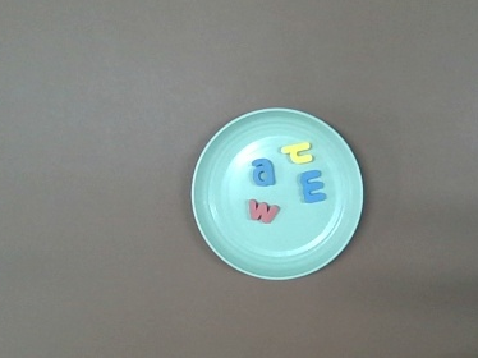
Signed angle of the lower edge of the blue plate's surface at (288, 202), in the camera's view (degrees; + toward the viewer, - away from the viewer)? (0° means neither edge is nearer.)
-6
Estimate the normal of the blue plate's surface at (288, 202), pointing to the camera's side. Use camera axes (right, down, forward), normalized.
x=-0.14, y=0.05, z=-0.99
